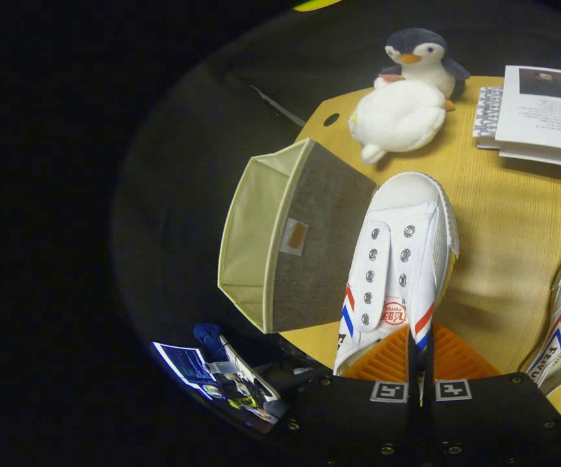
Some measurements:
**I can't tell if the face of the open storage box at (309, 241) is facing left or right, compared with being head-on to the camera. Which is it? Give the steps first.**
Normal (right, down, forward): [0.58, 0.09, -0.81]
Result: Right.

